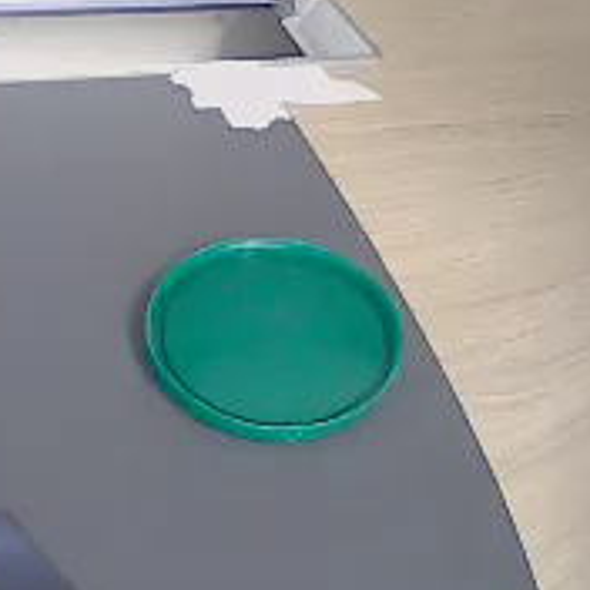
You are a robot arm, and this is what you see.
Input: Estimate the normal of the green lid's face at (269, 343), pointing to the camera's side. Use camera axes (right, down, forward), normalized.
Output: x=0.21, y=-0.70, z=-0.68
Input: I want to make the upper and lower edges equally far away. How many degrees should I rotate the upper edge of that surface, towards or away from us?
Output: Turn it 43 degrees towards us.
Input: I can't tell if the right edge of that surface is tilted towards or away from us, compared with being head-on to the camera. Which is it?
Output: Away from us.
